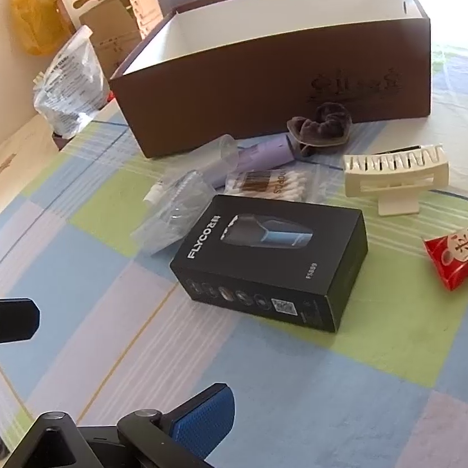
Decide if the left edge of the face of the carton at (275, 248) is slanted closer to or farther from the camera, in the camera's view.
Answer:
farther from the camera
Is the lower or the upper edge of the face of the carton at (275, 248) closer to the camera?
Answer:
the lower edge
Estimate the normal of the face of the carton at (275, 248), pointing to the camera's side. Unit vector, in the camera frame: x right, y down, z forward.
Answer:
(-0.31, -0.68, -0.66)
